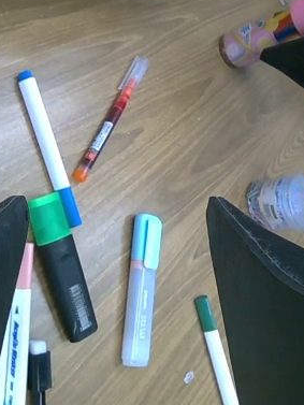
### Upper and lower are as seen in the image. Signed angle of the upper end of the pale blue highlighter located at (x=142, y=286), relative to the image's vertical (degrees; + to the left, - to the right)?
-6

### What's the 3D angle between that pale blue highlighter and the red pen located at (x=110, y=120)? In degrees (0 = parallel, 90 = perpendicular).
23 deg.

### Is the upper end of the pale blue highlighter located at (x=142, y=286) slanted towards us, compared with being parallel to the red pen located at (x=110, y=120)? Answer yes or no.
Yes.

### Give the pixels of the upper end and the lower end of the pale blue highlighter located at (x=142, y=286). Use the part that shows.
(x=149, y=213) and (x=133, y=367)

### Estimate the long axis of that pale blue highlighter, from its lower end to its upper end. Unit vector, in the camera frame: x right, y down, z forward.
x=0.10, y=-0.98, z=0.18

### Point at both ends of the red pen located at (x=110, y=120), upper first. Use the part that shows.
(x=144, y=57) and (x=76, y=183)

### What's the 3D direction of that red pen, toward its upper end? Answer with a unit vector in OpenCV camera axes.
x=0.33, y=-0.82, z=0.47

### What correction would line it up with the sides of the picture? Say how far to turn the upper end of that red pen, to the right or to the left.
Turn it 28 deg to the left.

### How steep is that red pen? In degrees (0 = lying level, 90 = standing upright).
1 deg.

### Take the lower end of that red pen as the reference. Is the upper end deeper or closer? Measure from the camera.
Deeper.

